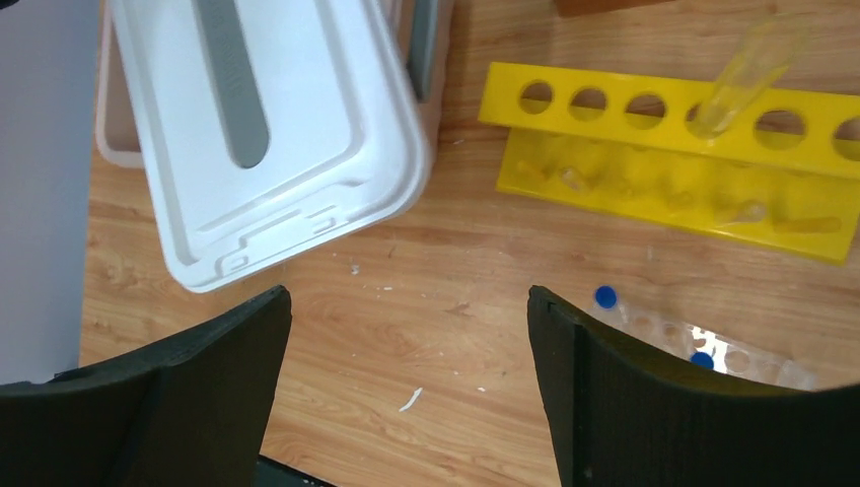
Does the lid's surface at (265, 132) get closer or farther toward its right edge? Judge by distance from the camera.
Closer
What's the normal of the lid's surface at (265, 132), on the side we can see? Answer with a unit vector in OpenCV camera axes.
(-0.41, 0.00, -0.91)
